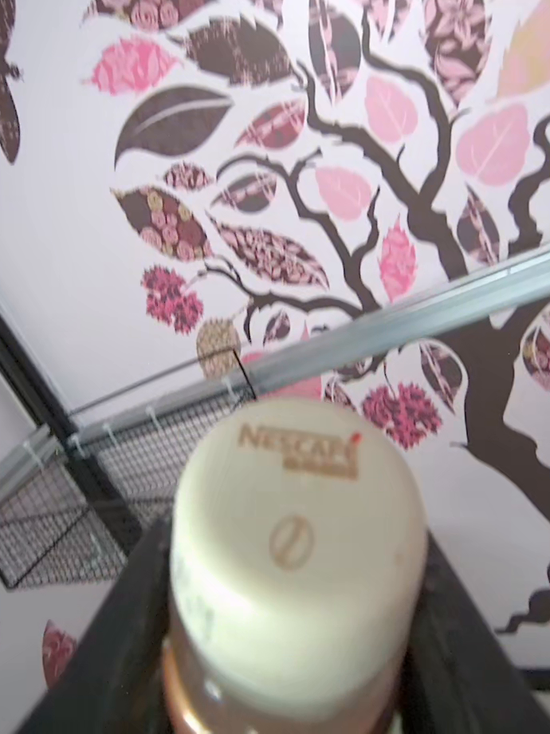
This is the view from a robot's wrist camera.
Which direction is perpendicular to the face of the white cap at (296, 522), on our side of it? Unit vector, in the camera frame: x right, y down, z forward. x=0.05, y=-0.61, z=-0.79
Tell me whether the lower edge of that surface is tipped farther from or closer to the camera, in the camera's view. Closer.
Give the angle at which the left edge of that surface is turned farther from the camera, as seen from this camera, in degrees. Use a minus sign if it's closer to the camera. -5
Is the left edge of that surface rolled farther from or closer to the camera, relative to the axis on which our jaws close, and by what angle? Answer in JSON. {"direction": "closer", "degrees": 4}
